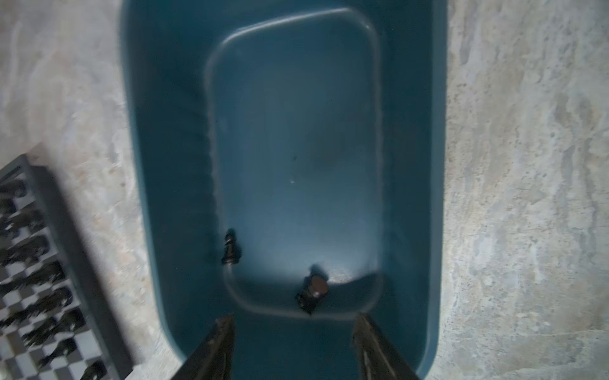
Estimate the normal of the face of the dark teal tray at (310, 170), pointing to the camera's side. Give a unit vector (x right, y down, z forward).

[-0.18, 0.07, -0.98]

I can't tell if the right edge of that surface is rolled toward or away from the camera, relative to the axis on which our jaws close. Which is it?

toward the camera

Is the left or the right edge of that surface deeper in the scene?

the left edge

